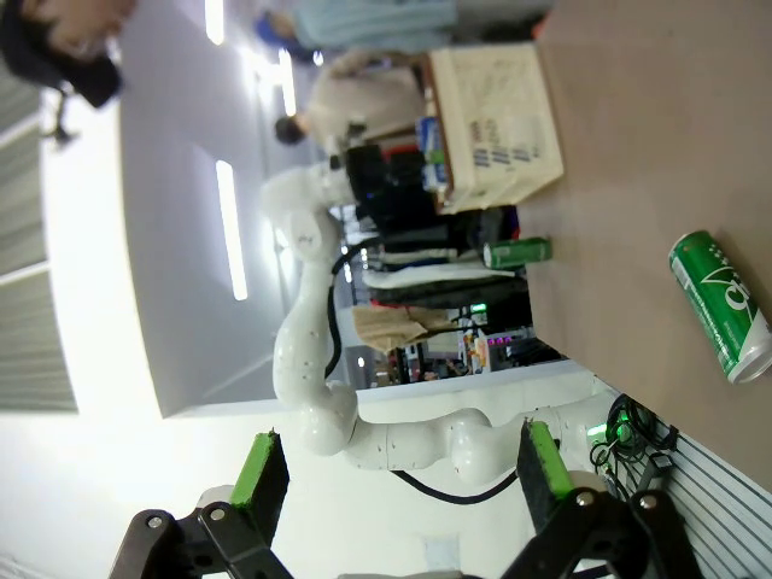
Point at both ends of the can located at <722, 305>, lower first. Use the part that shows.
<756, 376> and <683, 236>
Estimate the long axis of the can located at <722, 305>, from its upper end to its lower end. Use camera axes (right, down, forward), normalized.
(0.01, 0.75, -0.66)
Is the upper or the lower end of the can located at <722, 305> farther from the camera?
the upper end
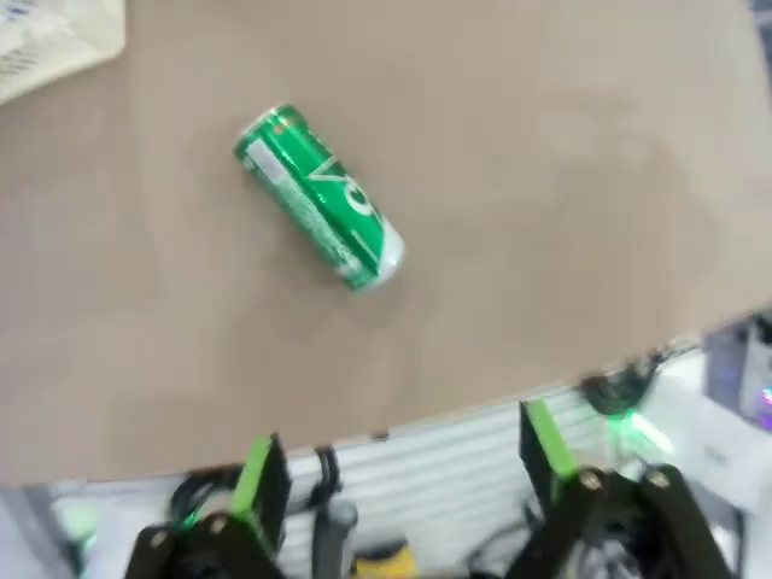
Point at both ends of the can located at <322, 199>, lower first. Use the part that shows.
<388, 279> and <256, 119>
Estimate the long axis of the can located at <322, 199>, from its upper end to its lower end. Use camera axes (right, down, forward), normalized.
(0.61, 0.73, 0.30)
